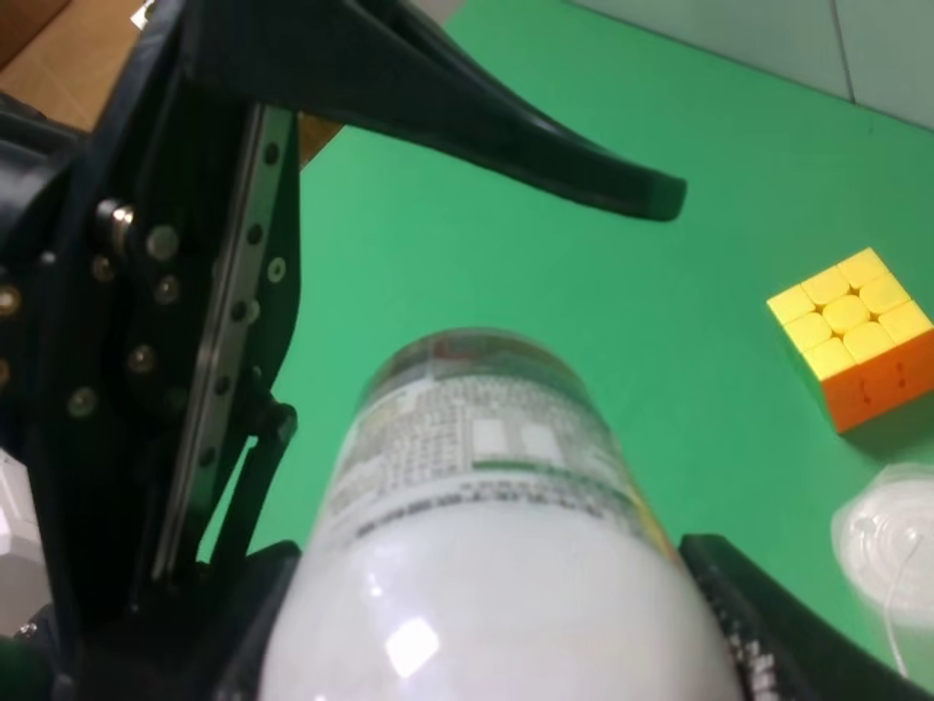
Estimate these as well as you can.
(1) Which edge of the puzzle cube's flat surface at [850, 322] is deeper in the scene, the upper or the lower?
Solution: the upper edge
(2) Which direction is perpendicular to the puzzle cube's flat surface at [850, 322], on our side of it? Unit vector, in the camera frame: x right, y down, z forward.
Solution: x=-0.45, y=-0.48, z=-0.76
